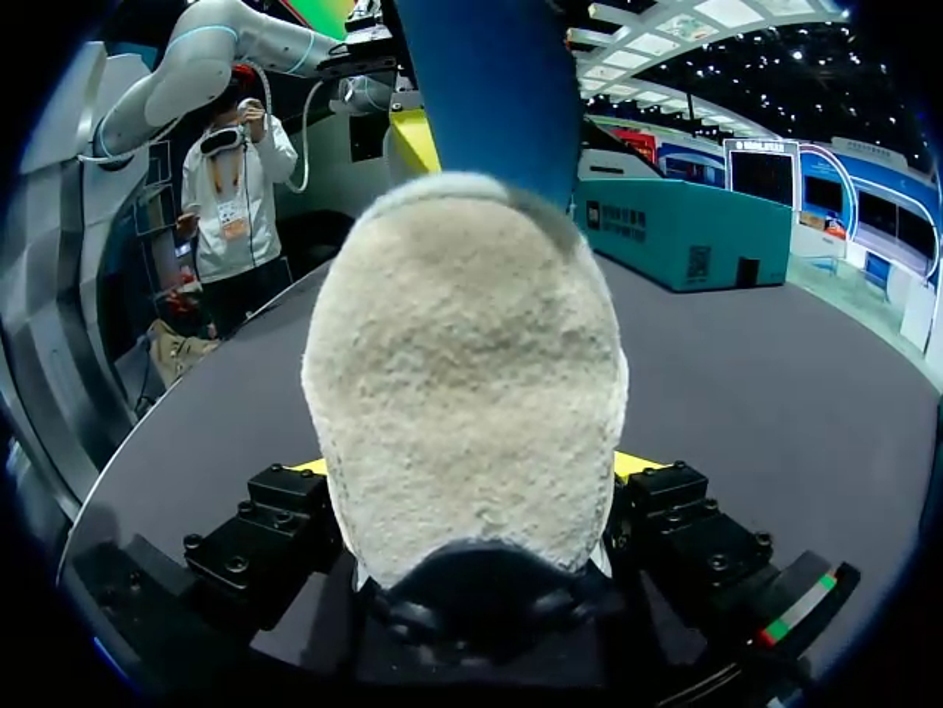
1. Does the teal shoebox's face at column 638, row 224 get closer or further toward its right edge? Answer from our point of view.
closer
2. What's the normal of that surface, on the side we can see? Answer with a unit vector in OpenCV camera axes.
[-0.99, 0.11, -0.02]
